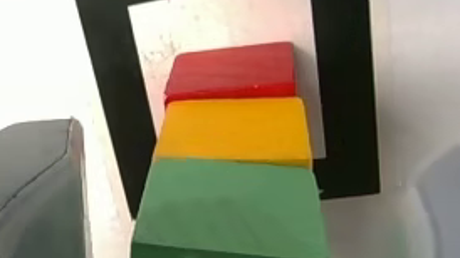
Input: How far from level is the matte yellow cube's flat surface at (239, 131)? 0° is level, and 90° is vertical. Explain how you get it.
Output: Normal (right, down, forward): x=-0.01, y=-0.90, z=-0.44
Up: x=-0.02, y=0.41, z=-0.91
Result: 88°
